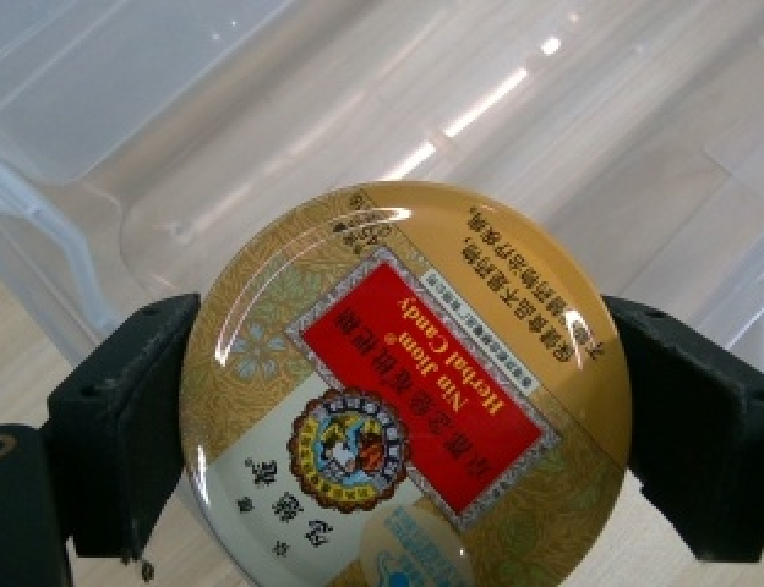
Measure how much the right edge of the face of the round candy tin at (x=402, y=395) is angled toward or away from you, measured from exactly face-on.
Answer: away from me by 6 degrees
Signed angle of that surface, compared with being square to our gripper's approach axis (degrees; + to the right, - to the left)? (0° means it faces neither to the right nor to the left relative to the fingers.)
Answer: 0
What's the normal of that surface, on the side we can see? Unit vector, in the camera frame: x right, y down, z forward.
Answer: [0.07, -0.11, -0.99]
